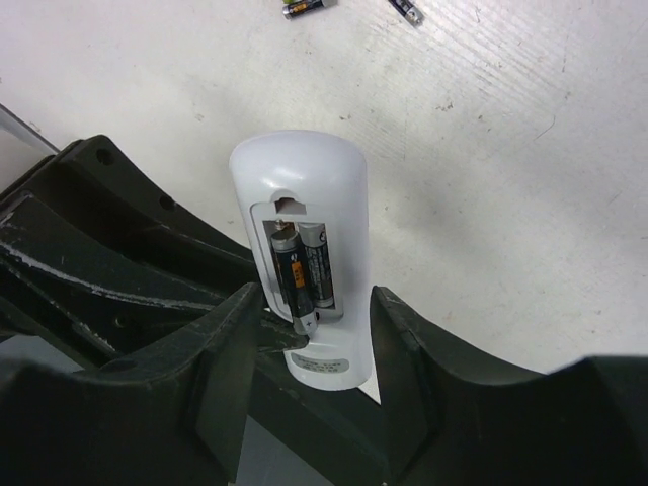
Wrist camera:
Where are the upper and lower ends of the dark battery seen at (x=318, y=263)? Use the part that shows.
(x=311, y=221) and (x=325, y=306)
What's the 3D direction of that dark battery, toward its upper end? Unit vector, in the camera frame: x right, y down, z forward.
[-0.11, -0.75, -0.66]
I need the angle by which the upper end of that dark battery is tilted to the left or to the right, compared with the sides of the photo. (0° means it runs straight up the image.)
To the left by 9°.
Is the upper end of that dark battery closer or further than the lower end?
Closer.
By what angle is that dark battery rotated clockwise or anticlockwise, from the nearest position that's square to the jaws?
Anticlockwise by 7°.
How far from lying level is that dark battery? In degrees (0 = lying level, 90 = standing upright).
22°.
